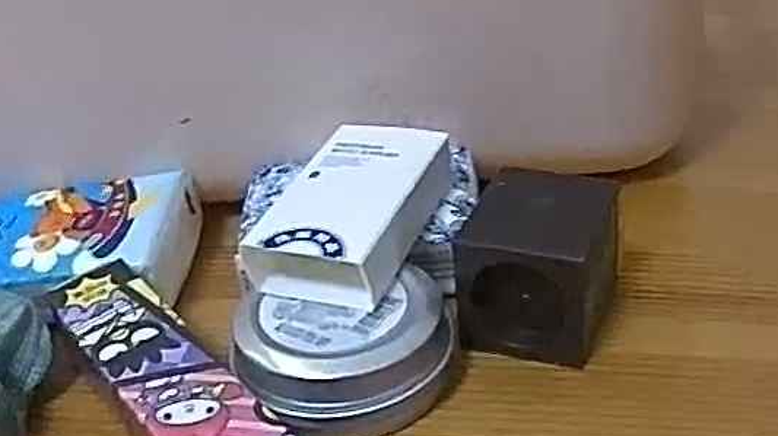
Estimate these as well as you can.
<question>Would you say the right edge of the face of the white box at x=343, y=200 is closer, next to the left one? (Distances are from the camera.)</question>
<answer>yes</answer>
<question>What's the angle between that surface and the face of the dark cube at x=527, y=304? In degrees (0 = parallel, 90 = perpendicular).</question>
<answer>85 degrees</answer>
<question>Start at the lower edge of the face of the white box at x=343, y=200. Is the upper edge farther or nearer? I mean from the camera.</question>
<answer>farther</answer>
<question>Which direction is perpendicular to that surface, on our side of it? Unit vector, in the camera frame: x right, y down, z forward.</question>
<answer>x=-0.10, y=-0.83, z=-0.55</answer>
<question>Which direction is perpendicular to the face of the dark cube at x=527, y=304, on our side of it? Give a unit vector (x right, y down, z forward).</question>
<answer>x=-0.35, y=0.48, z=-0.80</answer>
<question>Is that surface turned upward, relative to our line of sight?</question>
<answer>no</answer>
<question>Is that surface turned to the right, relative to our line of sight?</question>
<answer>no</answer>
